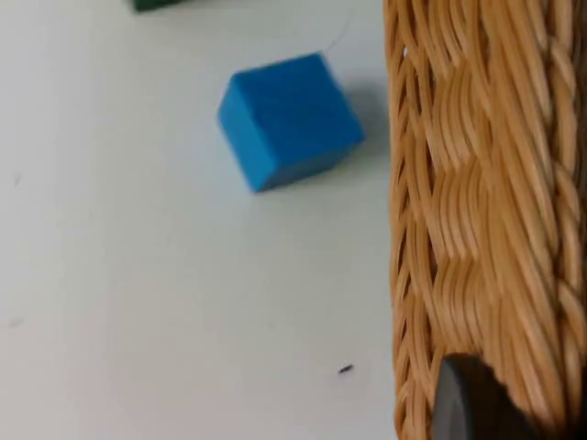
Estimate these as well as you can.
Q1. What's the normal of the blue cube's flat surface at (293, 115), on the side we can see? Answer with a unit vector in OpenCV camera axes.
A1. x=0.29, y=-0.31, z=-0.91

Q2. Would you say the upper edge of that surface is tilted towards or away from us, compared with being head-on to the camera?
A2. away

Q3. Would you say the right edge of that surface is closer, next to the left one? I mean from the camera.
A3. no

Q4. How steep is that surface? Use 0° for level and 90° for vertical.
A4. 2°

